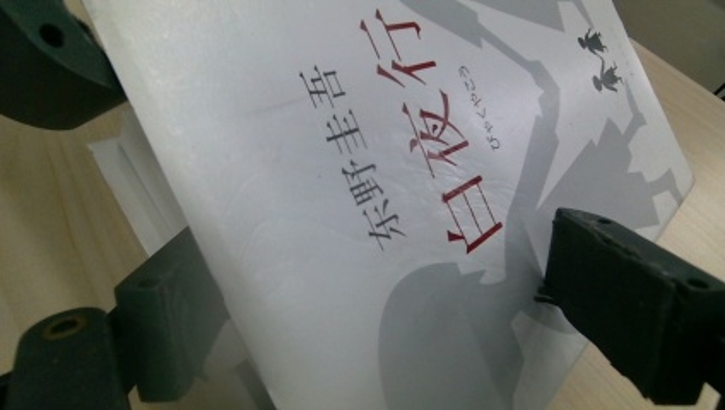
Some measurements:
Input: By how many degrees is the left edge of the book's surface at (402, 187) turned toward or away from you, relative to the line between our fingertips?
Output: 30° toward
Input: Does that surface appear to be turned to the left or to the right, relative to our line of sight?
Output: Right
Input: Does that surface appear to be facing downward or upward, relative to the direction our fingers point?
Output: Up
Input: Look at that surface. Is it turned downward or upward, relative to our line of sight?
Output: Up
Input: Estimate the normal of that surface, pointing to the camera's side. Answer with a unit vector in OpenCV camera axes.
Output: x=0.50, y=-0.18, z=-0.85
